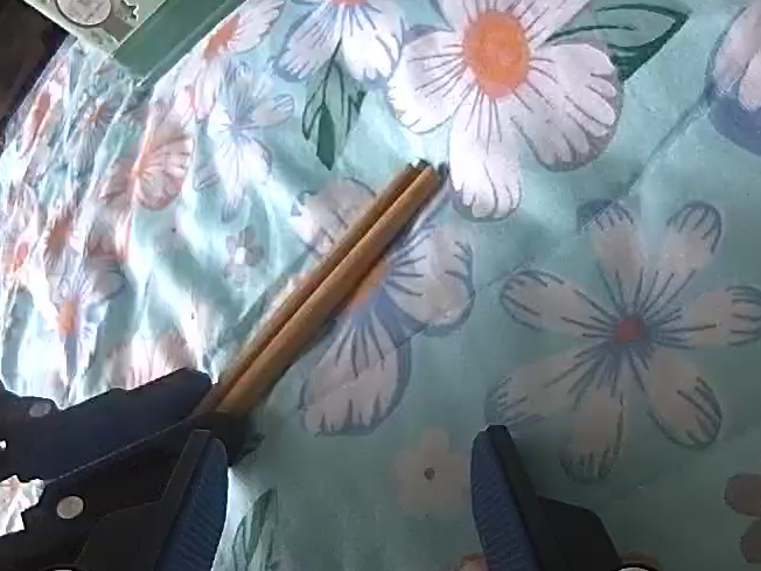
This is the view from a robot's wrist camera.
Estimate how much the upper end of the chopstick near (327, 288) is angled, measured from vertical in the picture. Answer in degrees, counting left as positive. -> -40
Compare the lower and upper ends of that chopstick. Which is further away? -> The lower end
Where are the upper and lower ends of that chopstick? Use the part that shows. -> (434, 162) and (222, 415)
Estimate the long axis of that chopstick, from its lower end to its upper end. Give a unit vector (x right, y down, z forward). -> [0.63, -0.73, -0.28]
